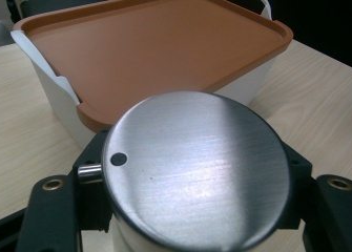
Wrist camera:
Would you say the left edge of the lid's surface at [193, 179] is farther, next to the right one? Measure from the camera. no
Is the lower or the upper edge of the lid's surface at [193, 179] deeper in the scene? upper
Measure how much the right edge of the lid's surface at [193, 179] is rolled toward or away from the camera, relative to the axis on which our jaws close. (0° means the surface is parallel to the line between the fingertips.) away by 1°
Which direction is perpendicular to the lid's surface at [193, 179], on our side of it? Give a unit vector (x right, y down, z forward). (0.07, -0.66, -0.75)
